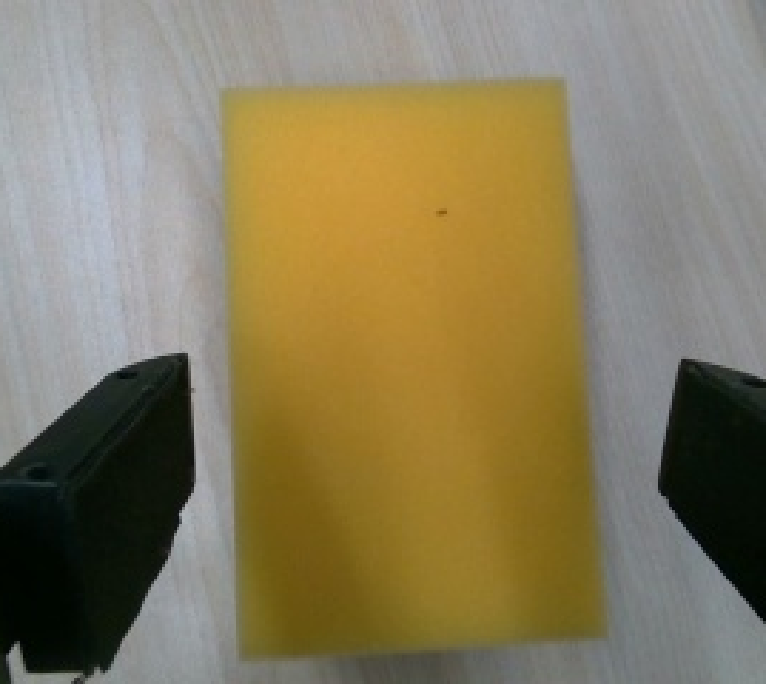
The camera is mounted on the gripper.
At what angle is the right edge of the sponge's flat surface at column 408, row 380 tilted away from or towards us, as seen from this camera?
away from us by 4 degrees
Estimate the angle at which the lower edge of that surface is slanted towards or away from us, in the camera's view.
0 degrees
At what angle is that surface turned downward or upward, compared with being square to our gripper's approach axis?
upward by 21 degrees
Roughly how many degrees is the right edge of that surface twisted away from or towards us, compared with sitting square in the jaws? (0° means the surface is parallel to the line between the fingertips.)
0 degrees
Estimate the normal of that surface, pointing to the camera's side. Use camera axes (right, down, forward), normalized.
x=0.03, y=-0.07, z=-1.00
